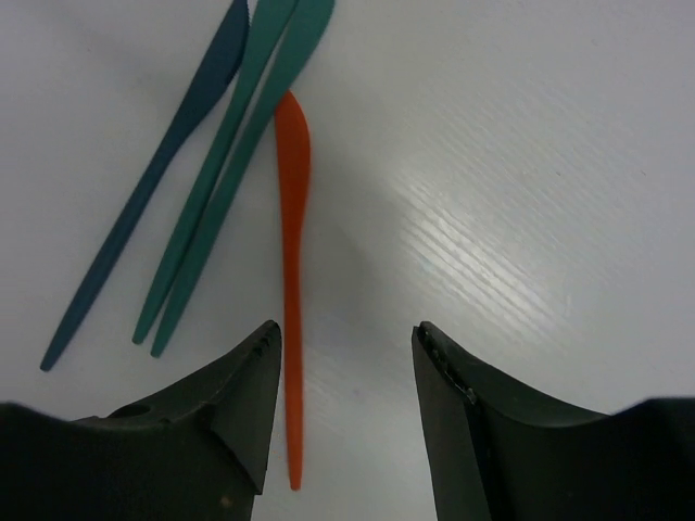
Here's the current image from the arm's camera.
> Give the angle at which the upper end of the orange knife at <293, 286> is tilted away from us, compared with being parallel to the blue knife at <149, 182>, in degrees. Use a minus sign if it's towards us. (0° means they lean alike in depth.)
1
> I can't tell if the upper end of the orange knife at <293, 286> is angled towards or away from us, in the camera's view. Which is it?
Towards.
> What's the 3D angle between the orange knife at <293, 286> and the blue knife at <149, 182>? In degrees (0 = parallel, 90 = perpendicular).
33°.
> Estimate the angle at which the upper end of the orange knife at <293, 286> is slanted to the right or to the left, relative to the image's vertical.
1° left.
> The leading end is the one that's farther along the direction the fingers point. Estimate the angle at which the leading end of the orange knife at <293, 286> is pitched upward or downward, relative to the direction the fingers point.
53° up.
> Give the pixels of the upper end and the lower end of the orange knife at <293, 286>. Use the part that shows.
<292, 91> and <295, 490>
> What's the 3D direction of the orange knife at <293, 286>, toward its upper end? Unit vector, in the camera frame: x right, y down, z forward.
x=0.02, y=-0.98, z=-0.19
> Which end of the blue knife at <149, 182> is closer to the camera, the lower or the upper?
Upper.
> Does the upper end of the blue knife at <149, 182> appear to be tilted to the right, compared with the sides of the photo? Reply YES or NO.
YES
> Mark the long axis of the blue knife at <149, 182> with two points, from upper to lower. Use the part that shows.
<253, 6> and <42, 369>
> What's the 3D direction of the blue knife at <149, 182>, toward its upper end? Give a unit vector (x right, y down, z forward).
x=0.56, y=-0.81, z=-0.16
